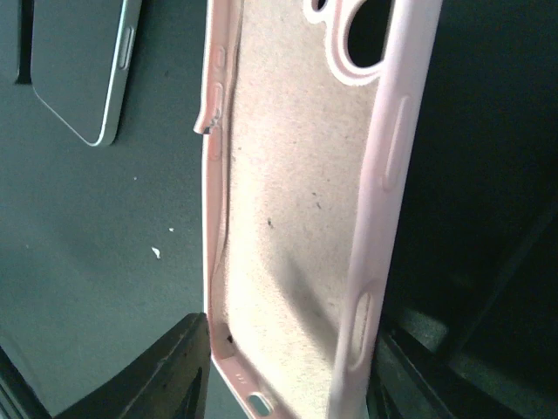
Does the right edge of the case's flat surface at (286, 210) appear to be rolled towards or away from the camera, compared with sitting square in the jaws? towards
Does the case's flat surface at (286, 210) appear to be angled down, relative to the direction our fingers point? no
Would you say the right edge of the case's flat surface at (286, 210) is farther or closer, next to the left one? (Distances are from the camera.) closer
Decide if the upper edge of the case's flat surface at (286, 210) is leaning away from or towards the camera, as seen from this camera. towards
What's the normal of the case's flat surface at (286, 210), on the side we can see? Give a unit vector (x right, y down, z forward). x=-0.68, y=0.12, z=-0.72
